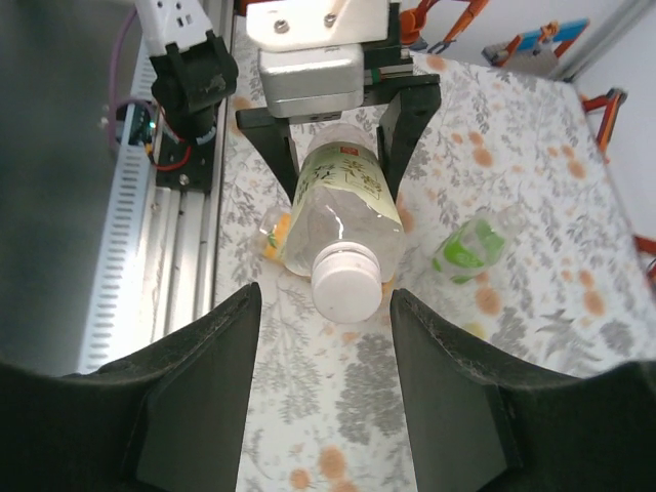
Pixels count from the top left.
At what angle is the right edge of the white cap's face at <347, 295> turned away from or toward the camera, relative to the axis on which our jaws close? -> 0°.
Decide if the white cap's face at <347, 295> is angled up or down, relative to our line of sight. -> Down.
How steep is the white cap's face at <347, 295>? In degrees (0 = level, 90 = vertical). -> 53°.
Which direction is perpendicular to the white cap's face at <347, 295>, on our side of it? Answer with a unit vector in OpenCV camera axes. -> x=-0.01, y=0.46, z=-0.89
